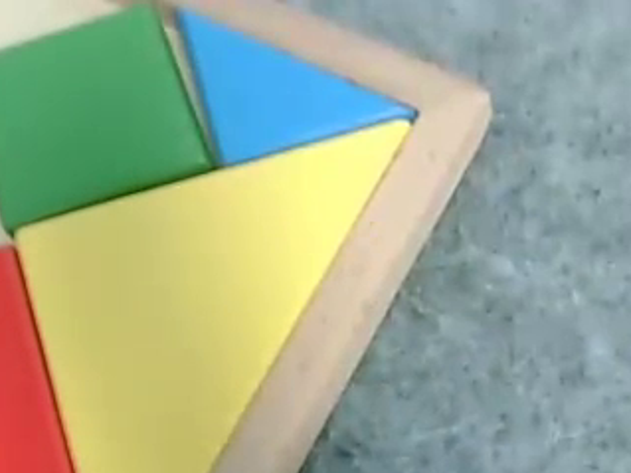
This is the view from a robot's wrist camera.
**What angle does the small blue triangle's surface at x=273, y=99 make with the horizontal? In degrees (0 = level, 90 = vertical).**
1 degree

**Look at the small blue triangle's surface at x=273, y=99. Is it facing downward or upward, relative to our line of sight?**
upward

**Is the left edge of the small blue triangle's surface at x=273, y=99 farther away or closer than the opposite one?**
farther away

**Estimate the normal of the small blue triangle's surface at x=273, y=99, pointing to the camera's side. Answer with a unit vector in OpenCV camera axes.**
x=-0.19, y=-0.50, z=-0.85

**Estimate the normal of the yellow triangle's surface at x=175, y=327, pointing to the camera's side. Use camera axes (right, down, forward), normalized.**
x=-0.19, y=-0.47, z=-0.86

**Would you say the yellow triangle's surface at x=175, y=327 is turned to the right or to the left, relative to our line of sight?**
to the left

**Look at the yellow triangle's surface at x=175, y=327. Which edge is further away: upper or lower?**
the upper edge

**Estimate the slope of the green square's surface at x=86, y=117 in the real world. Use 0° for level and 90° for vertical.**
0 degrees

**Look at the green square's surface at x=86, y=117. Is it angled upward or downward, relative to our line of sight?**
upward

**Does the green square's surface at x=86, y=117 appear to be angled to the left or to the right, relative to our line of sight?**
to the left

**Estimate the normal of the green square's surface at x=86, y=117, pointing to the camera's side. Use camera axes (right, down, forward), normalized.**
x=-0.21, y=-0.49, z=-0.85

